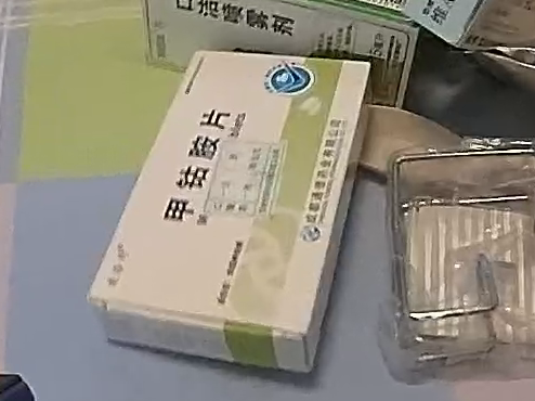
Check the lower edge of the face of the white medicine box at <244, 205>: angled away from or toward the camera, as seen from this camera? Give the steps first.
Normal (right, down, forward): (-0.10, -0.62, -0.77)
Result: toward the camera
